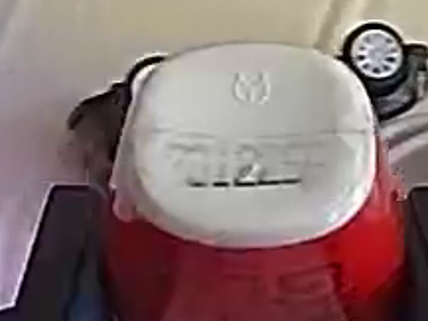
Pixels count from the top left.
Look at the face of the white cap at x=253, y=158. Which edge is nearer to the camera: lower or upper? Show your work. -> Normal (right, down, forward): x=-0.15, y=-0.53, z=-0.83
Result: Lower
